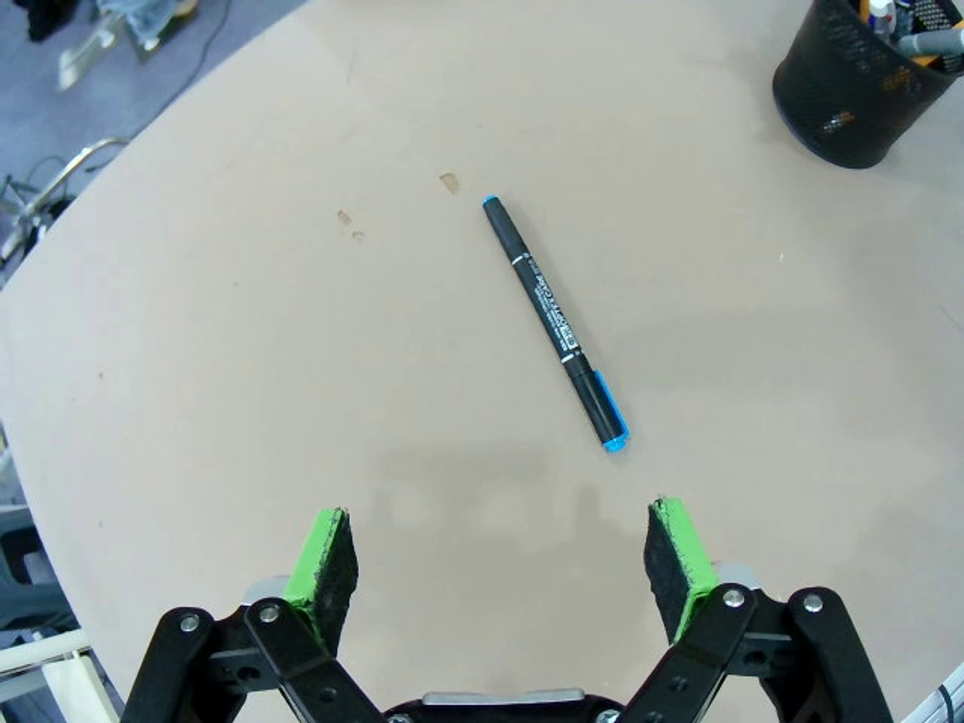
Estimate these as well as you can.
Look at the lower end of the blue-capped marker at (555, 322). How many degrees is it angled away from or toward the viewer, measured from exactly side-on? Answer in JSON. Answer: {"direction": "toward", "degrees": 11}
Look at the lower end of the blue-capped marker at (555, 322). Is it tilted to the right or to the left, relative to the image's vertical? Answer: Right
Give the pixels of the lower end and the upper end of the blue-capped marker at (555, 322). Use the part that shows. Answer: (621, 448) and (485, 198)
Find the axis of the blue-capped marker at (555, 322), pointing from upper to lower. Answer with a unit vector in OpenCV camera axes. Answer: x=0.45, y=0.88, z=-0.17
